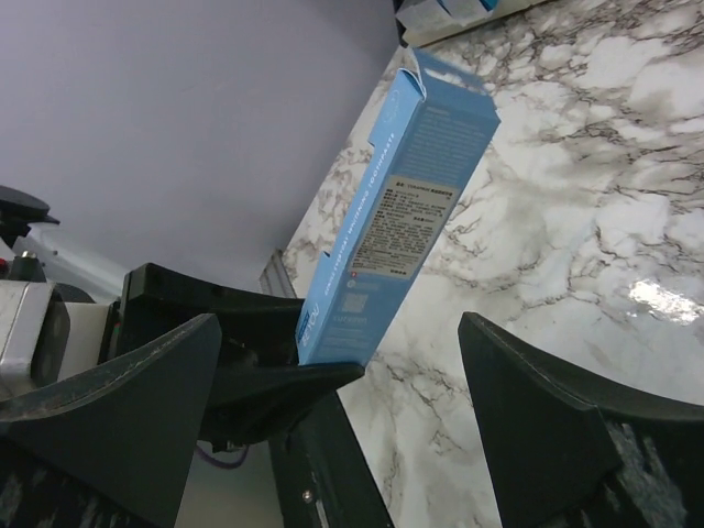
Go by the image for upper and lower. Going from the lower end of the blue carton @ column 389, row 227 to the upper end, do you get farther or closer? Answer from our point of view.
closer
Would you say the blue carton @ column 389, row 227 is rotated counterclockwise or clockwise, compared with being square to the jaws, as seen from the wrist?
clockwise
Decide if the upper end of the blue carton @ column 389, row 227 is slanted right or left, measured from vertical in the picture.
right
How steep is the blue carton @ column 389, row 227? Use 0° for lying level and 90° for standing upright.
15 degrees
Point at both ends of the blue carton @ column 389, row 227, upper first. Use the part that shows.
column 467, row 72 and column 317, row 371
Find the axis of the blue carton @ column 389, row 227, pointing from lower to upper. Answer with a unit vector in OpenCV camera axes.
x=0.35, y=-0.75, z=-0.56
